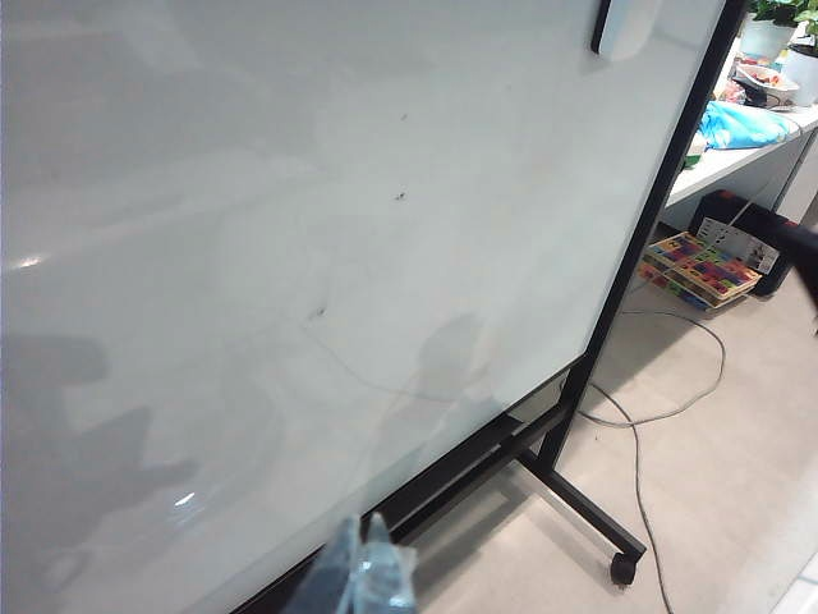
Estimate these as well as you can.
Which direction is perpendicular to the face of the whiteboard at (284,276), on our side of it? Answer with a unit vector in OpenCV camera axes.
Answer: x=0.67, y=0.51, z=-0.54
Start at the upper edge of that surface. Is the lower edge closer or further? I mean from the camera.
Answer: further
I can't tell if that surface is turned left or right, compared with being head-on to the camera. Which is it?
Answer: right
